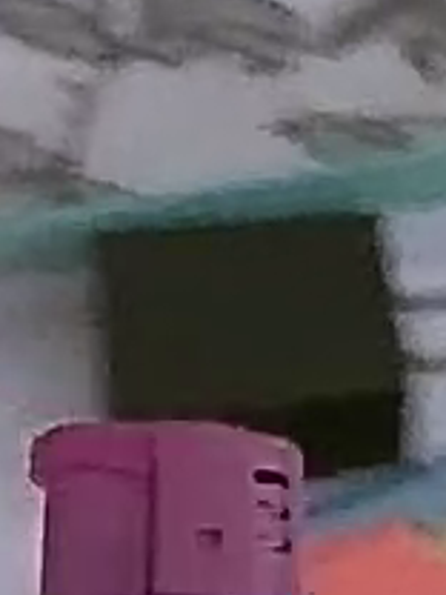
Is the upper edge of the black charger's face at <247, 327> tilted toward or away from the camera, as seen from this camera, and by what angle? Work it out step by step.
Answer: Normal (right, down, forward): [-0.08, -0.57, -0.82]
Result: away from the camera by 34°
